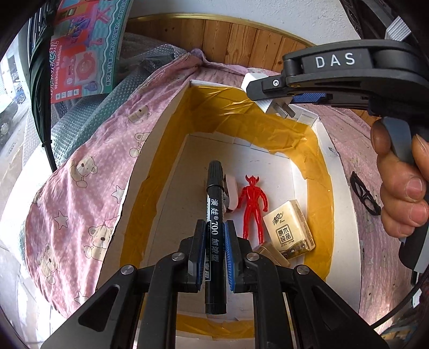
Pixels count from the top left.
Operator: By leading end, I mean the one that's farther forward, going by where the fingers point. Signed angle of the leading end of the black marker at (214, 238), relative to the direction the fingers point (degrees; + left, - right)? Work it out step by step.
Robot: Ends: upper (214, 160); lower (215, 314)
Axis, lower to upper (right, down, forward): [-0.01, -0.75, 0.66]
Fingers: [-0.01, -0.22, 0.98]
Result: 0
